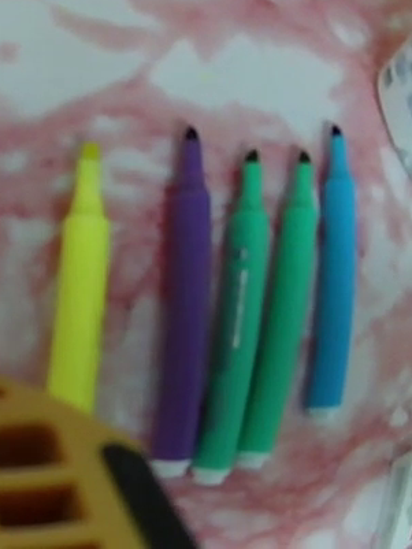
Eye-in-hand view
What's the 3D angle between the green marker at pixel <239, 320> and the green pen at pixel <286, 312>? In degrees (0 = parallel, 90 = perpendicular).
6 degrees
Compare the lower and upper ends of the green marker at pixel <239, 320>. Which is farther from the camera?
The upper end
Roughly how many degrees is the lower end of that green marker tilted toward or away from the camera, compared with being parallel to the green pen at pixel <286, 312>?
Away from the camera by 2 degrees
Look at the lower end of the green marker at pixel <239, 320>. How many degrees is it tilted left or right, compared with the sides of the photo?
Left by 7 degrees
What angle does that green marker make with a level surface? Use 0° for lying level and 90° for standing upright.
2 degrees
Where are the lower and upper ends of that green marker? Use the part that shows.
<206, 484> and <249, 151>
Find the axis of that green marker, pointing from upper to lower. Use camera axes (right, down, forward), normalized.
[-0.07, 0.98, -0.21]
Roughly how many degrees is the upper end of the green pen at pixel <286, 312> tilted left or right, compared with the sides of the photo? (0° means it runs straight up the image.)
Right by 10 degrees
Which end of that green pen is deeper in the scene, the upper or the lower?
The upper end
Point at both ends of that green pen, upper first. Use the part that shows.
<304, 152> and <247, 467>
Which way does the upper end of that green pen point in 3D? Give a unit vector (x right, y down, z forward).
[0.16, -0.96, 0.24]
